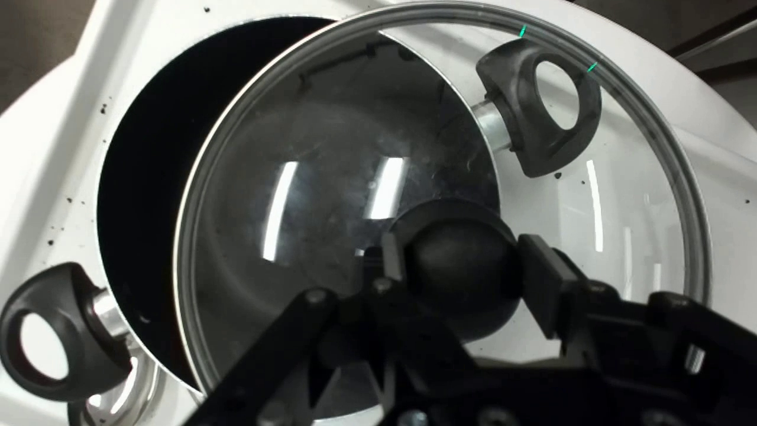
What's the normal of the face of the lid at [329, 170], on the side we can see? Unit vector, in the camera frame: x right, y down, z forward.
[0.02, -0.03, -1.00]
